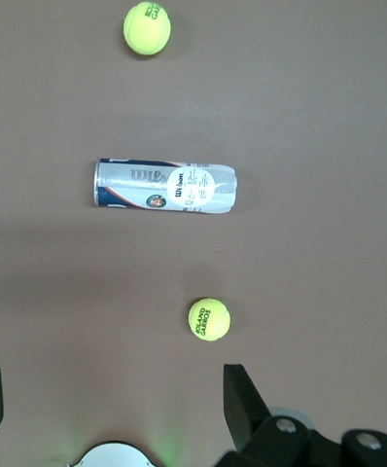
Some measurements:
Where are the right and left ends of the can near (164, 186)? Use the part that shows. (236, 190) and (94, 182)
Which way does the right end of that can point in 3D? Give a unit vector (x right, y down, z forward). x=0.99, y=0.05, z=0.14
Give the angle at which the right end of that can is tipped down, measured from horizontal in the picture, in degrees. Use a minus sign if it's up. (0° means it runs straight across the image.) 3
